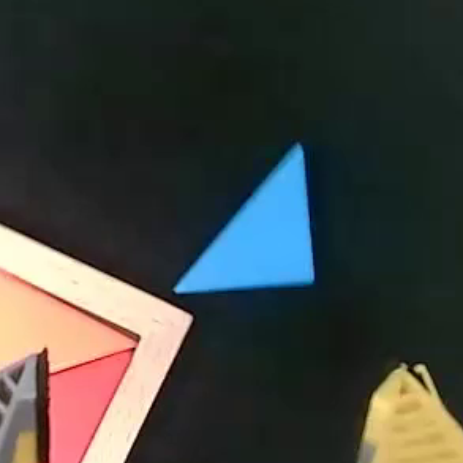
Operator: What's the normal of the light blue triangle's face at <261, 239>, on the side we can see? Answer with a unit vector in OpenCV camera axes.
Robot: [0.07, -0.06, -1.00]
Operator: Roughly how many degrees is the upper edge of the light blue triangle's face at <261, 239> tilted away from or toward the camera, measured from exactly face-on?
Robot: 3 degrees away
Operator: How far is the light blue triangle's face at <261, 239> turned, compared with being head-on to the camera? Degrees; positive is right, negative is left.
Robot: 6
